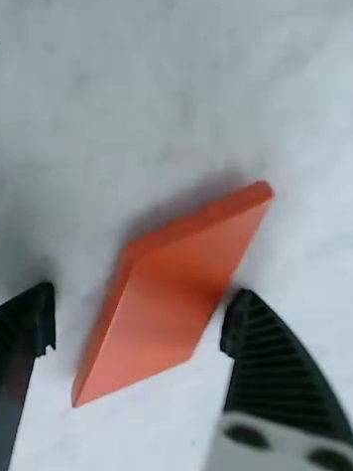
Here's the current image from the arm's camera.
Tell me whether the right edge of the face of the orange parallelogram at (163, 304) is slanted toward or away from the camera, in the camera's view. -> Away
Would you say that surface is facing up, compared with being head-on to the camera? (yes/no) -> No
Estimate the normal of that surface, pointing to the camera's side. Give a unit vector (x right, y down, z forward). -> [0.32, 0.51, -0.80]
